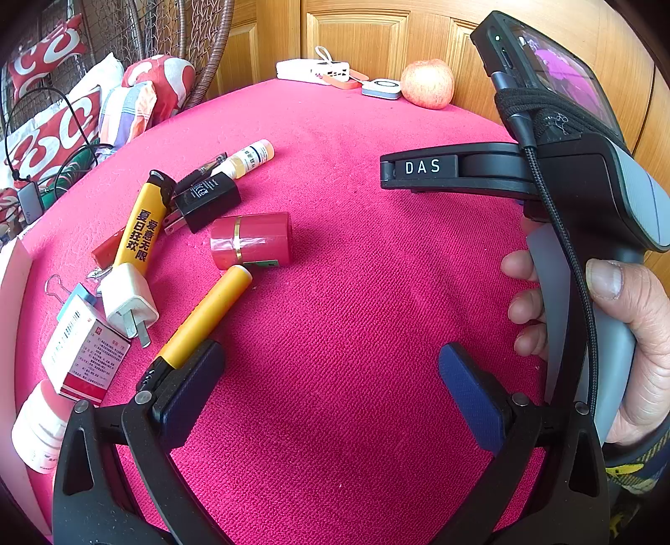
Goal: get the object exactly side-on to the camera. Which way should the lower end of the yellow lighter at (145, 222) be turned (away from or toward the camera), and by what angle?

turn it away from the camera by 22 deg

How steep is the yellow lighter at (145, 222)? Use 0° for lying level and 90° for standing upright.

14 deg

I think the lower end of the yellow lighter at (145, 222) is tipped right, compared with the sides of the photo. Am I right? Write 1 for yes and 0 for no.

0

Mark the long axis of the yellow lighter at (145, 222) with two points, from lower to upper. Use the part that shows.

(127, 272) and (168, 175)

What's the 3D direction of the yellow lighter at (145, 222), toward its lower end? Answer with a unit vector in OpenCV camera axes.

x=-0.09, y=0.93, z=-0.37

